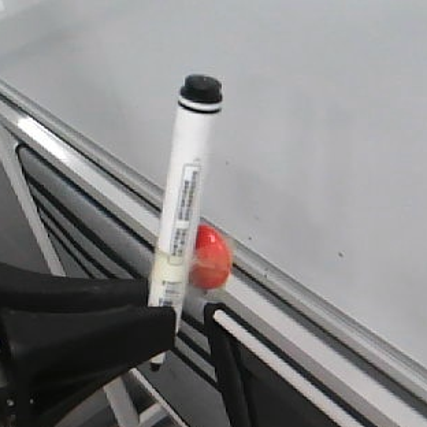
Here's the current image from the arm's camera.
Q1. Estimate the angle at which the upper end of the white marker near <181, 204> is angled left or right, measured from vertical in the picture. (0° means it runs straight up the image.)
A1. Right by 9 deg

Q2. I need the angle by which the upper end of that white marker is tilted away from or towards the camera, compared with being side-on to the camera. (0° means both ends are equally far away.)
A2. Towards by 33 deg

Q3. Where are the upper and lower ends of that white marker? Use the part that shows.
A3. <201, 75> and <161, 328>

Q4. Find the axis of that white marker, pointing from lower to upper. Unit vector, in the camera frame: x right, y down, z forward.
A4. x=0.16, y=-0.83, z=-0.54

